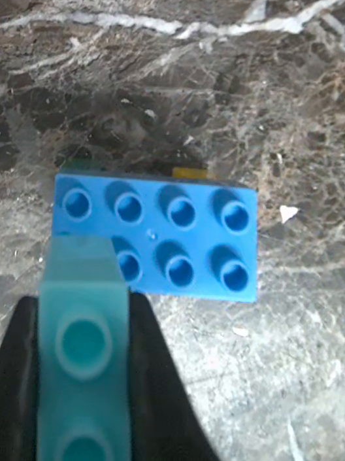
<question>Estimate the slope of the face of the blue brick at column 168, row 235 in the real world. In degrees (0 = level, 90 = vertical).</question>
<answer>2°</answer>
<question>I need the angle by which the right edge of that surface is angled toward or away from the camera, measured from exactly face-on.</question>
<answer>Away from the camera by 9°</answer>
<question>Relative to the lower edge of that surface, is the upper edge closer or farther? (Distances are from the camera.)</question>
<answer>Closer</answer>
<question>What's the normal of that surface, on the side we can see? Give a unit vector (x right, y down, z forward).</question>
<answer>[0.17, 0.17, -0.97]</answer>
